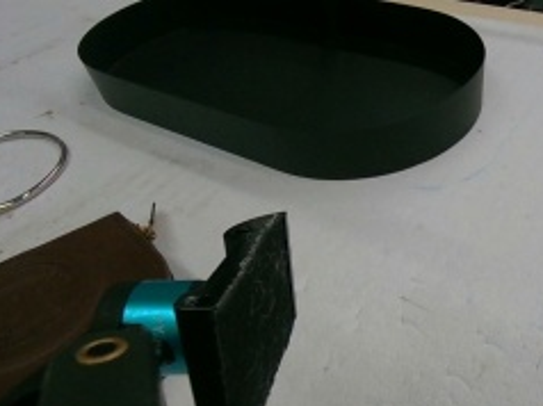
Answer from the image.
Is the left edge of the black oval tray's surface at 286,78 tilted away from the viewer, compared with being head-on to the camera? Yes.
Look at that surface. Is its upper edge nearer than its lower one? No.
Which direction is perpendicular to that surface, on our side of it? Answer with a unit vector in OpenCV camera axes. [-0.26, -0.74, -0.61]
